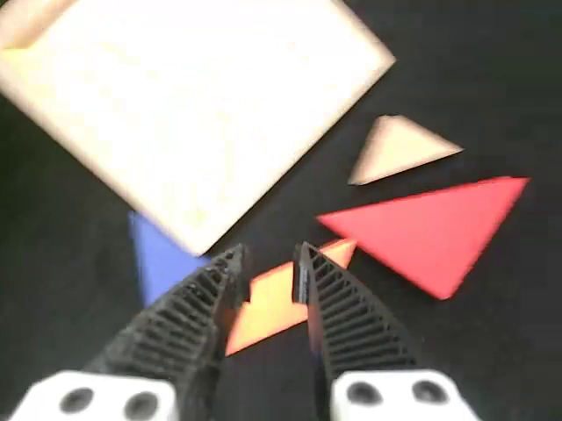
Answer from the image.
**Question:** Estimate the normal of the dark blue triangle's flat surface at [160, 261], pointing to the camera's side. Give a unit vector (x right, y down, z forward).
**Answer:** [0.15, 0.03, -0.99]

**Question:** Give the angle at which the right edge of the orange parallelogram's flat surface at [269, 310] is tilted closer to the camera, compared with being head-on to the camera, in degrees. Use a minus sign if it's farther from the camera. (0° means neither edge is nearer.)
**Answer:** -9

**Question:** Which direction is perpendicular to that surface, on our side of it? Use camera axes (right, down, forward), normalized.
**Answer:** [0.19, 0.06, -0.98]

